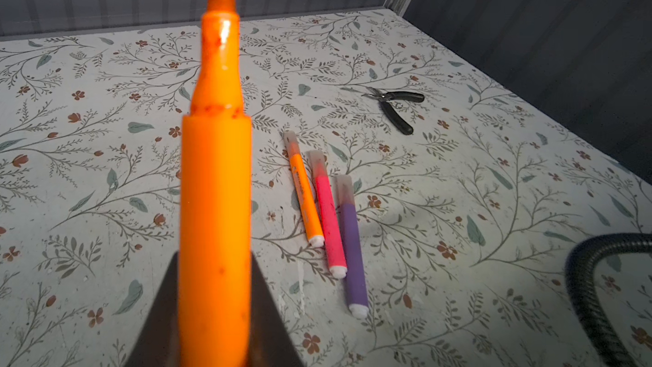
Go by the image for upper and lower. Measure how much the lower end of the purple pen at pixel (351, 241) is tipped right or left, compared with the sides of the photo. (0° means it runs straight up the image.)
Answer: Right by 7°
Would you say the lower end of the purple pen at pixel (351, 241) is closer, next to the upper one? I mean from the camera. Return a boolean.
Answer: True
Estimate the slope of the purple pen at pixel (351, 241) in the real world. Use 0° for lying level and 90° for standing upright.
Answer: 1°
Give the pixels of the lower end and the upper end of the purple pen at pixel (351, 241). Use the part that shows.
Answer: (360, 318) and (342, 175)
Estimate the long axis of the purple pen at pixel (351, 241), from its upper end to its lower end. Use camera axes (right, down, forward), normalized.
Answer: x=0.03, y=0.78, z=-0.62
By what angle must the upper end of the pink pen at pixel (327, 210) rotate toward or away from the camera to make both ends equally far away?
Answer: Turn it toward the camera by 33°
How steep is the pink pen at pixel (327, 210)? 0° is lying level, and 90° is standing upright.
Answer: 1°
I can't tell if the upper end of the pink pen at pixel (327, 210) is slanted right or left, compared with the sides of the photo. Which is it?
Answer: Left
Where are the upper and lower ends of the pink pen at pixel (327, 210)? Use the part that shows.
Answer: (315, 150) and (340, 278)
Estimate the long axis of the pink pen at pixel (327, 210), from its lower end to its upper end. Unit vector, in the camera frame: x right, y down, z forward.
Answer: x=-0.14, y=-0.80, z=0.58
